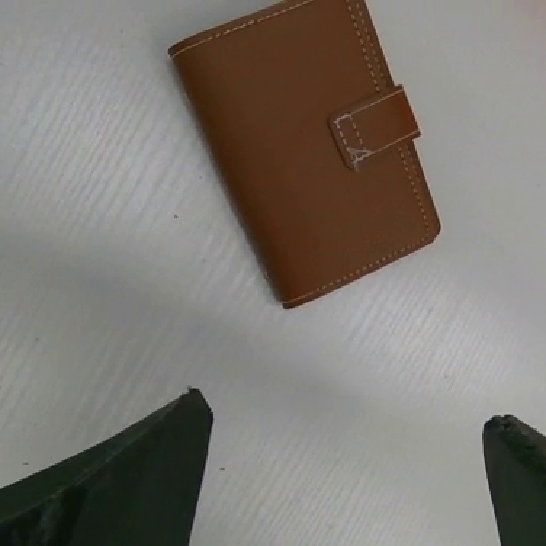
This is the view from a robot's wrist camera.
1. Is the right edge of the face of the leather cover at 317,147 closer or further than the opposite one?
Further
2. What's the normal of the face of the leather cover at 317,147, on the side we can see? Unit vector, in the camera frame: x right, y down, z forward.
x=0.12, y=0.12, z=-0.99
